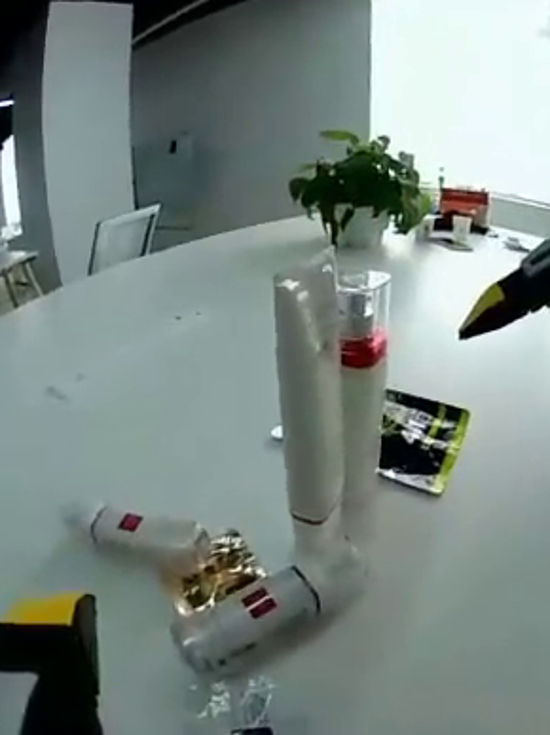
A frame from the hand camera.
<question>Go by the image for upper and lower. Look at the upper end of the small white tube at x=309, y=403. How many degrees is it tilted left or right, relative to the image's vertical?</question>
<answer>2 degrees left</answer>
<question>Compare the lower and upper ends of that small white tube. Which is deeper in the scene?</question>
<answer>lower</answer>
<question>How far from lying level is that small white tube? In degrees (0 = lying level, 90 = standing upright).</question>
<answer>89 degrees</answer>
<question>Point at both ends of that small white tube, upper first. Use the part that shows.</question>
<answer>x=304, y=254 and x=317, y=553</answer>
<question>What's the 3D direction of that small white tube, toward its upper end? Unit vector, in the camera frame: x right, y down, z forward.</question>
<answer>(-0.08, -0.88, -0.46)</answer>
